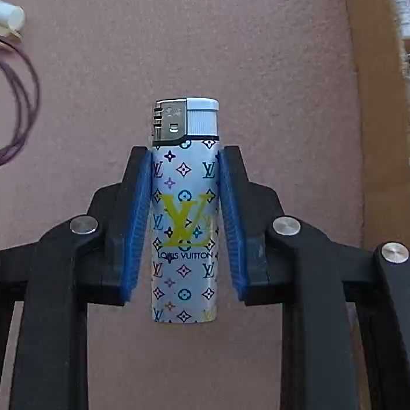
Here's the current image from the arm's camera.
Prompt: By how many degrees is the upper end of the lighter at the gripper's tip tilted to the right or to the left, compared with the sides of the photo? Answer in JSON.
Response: {"direction": "left", "degrees": 2}

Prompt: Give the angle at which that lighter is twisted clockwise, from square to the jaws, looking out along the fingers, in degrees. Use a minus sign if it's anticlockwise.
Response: -2

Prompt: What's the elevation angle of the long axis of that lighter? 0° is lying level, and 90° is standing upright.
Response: 7 degrees

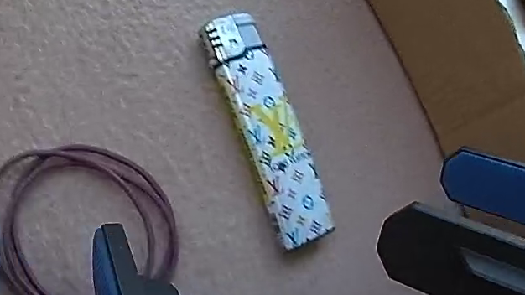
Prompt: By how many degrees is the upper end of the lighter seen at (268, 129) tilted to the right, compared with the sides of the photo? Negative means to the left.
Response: -22

